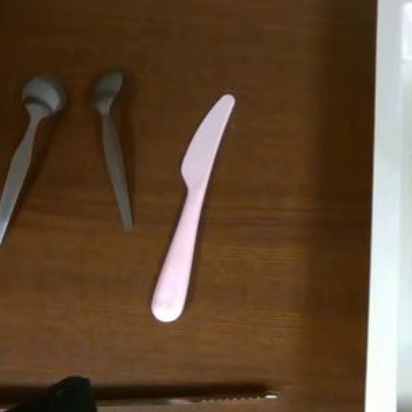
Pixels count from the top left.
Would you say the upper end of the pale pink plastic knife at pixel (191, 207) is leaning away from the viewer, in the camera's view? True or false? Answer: True.
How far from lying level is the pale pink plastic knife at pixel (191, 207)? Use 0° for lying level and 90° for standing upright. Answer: 1 degree.
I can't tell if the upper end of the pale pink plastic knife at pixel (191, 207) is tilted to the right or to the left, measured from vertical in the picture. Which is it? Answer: Right.
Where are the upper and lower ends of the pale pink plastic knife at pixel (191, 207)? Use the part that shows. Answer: (218, 91) and (164, 321)
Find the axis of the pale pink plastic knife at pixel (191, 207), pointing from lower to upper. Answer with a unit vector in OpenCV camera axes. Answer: x=0.22, y=-0.94, z=0.28
